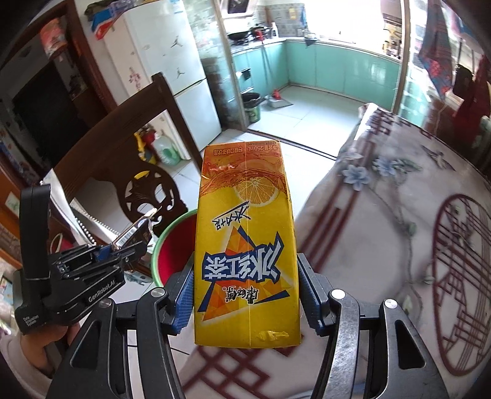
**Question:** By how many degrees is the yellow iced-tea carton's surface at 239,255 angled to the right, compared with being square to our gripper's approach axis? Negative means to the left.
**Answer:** -6

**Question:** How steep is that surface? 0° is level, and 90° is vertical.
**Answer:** 10°

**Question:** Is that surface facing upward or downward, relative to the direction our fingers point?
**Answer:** Up

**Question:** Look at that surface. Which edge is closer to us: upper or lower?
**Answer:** Lower

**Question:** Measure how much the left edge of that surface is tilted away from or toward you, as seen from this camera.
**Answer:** Away by 6°

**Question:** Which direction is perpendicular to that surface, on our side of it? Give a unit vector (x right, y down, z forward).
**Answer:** x=-0.08, y=-0.46, z=-0.89

